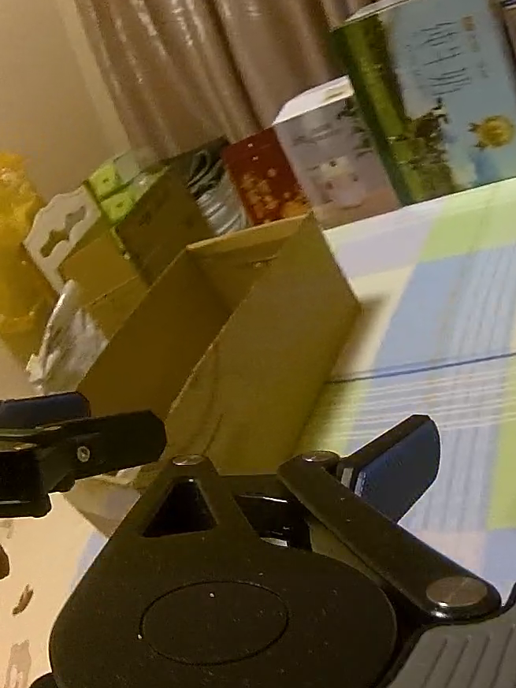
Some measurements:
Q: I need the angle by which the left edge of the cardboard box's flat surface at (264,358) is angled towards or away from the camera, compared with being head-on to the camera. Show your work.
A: Normal (right, down, forward): [0.72, -0.07, -0.69]
Result: 47° towards the camera.
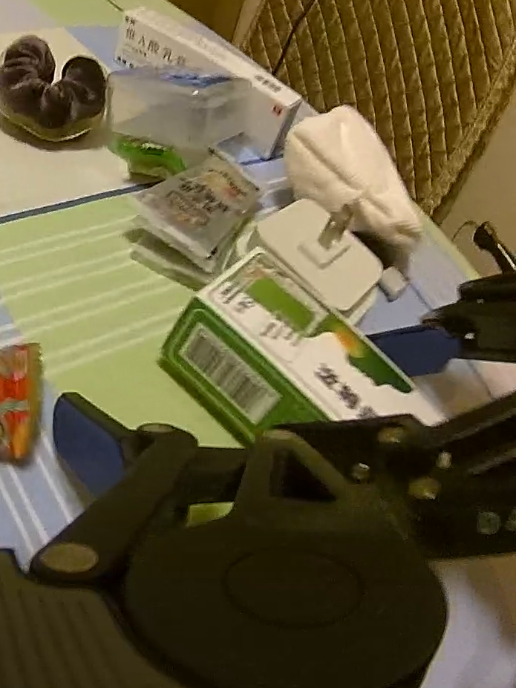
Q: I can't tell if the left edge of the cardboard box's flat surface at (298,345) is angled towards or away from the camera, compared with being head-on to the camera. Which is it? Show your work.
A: Normal (right, down, forward): [0.43, -0.61, -0.67]
Result: Towards the camera.
